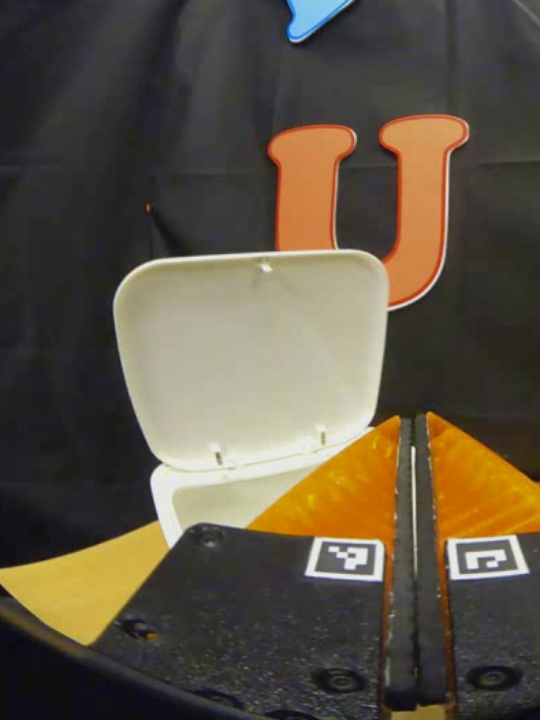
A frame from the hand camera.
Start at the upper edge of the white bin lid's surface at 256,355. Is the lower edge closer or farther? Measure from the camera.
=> Farther
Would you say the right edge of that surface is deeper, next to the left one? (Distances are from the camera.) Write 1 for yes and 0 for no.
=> 1
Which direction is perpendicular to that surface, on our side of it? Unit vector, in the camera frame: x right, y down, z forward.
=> [0.41, 0.41, -0.82]
